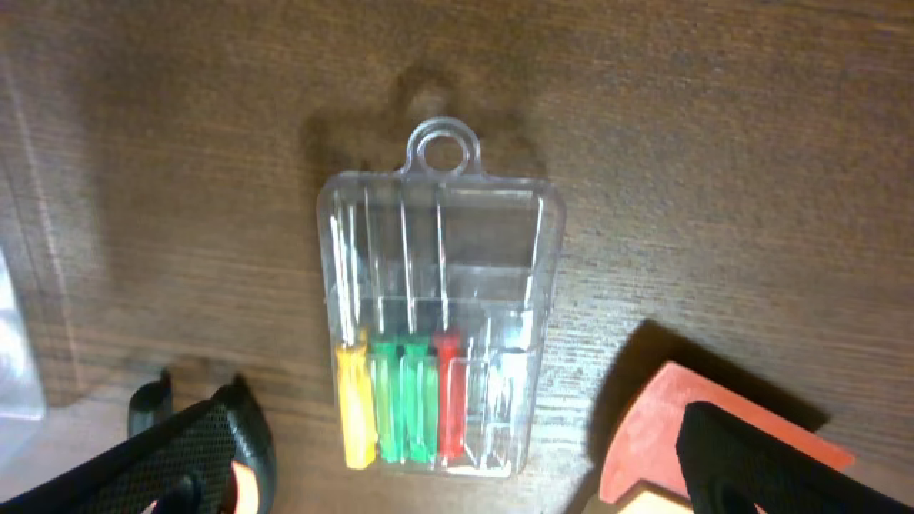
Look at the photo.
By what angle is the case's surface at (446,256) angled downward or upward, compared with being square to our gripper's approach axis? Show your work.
Normal (right, down, forward): x=0.01, y=0.40, z=-0.92
Fingers: x=0.00, y=-0.42, z=0.91
Result: up by 1 degree

